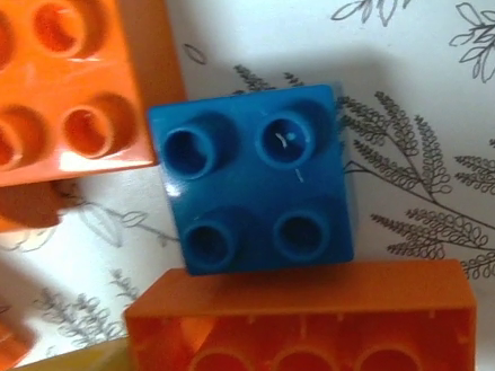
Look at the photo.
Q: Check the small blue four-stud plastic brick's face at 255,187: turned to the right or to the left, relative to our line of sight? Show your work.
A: Normal (right, down, forward): [-0.29, 0.23, -0.93]
Result: Left.
